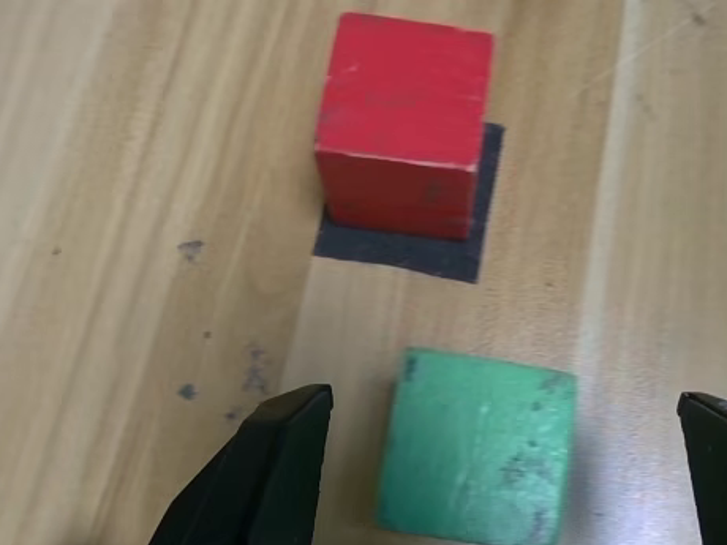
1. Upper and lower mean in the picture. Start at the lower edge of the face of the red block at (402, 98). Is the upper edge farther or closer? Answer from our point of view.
Farther.
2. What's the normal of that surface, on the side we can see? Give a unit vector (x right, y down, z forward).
[-0.14, -0.35, -0.93]
